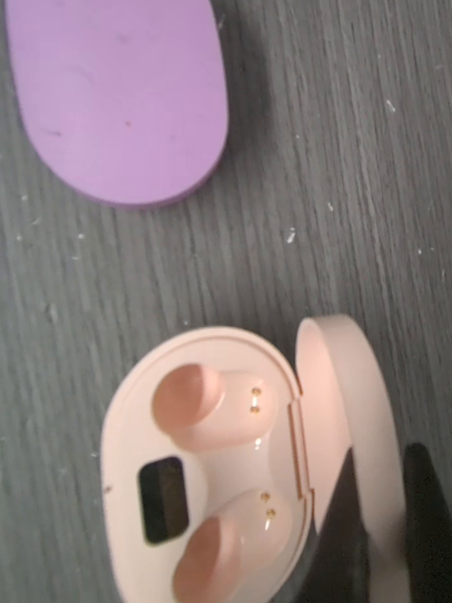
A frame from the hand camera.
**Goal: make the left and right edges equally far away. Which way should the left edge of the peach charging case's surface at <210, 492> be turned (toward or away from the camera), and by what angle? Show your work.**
Normal (right, down, forward): x=0.08, y=0.08, z=-0.99
Result: turn it away from the camera by 5°

